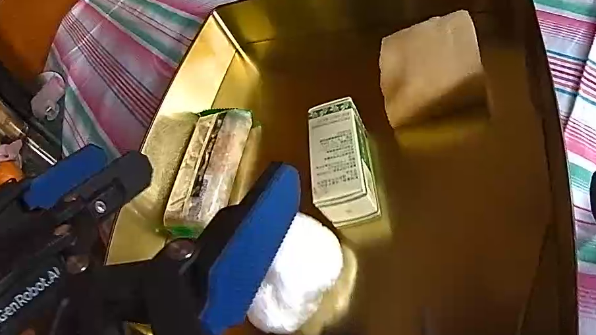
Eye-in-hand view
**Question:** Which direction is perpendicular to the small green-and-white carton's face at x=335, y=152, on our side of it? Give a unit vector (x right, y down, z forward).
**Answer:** x=-0.38, y=-0.51, z=-0.77

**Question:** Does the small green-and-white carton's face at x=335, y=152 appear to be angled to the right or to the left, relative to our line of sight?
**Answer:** to the left

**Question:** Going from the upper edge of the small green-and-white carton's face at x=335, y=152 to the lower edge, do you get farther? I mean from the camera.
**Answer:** no

